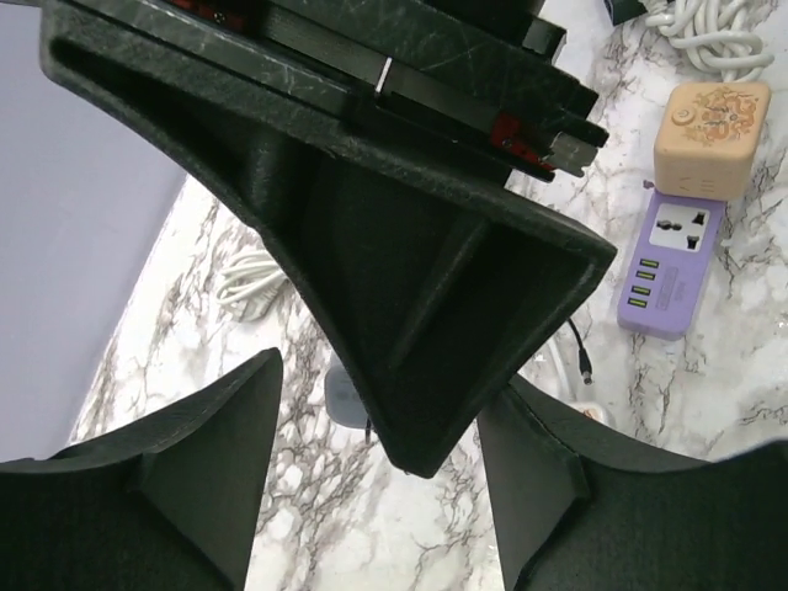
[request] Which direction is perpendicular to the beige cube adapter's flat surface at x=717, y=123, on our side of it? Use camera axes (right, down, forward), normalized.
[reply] x=-0.47, y=-0.30, z=-0.83
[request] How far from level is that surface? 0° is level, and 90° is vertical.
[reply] 4°
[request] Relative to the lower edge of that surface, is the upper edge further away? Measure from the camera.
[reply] yes
